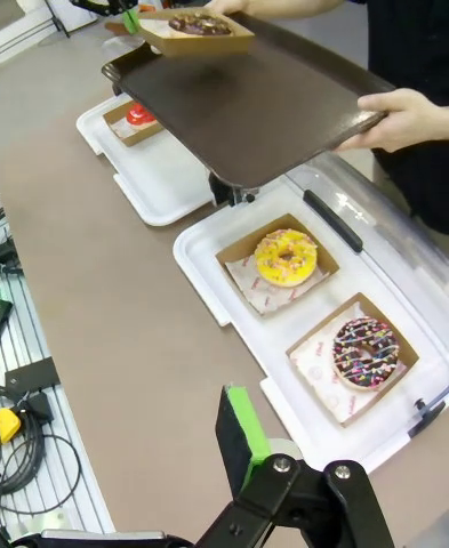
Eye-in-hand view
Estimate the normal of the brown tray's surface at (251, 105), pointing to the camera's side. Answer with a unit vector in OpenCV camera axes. x=-0.21, y=-0.51, z=-0.84
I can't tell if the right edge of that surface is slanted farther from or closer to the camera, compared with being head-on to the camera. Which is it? closer
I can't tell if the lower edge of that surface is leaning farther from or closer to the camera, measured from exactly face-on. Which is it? closer
